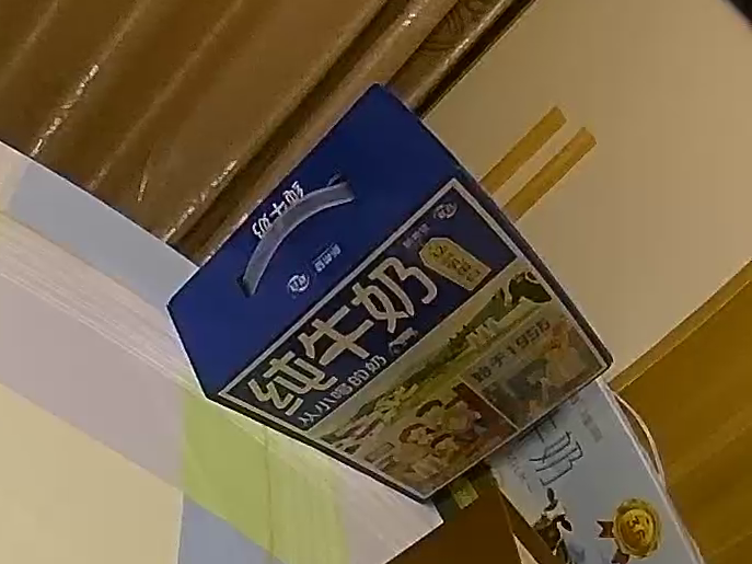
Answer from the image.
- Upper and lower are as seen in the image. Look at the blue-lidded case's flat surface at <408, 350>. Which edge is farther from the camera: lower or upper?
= Lower.
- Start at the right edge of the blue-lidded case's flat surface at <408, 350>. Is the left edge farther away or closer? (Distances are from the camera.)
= Closer.
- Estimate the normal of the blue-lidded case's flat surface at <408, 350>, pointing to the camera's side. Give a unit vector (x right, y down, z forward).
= x=0.40, y=0.66, z=-0.64
